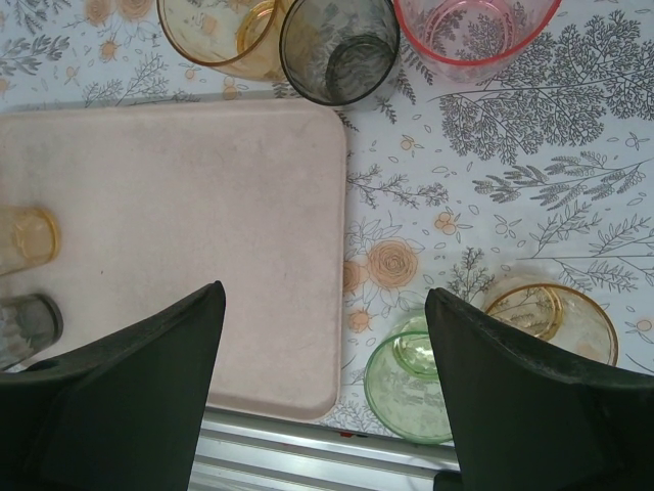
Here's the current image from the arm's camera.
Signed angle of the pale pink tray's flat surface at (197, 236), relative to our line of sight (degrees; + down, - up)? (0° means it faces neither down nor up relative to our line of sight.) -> 8
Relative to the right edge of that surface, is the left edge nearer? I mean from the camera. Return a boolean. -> False
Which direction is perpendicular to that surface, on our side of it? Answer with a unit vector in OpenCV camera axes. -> [-0.28, 0.13, -0.95]
